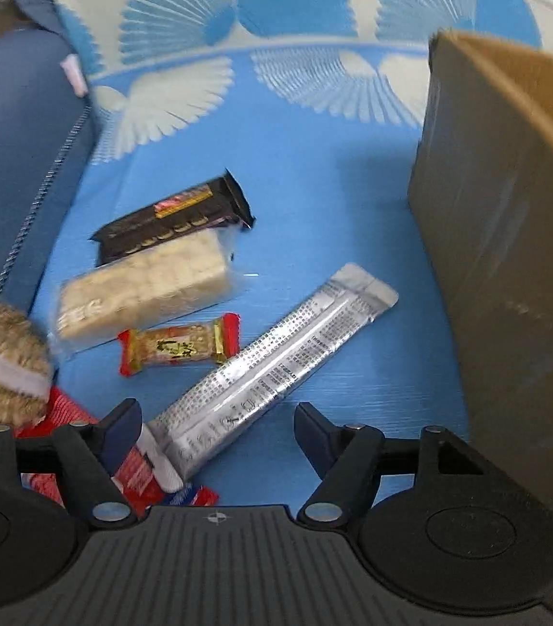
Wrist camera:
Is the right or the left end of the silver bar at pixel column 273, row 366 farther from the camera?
the right end
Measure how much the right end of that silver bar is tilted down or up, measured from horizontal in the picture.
up by 39°
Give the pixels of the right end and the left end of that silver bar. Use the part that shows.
column 381, row 274 and column 161, row 451
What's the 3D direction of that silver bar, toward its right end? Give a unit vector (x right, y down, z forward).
(0.75, -0.58, 0.33)
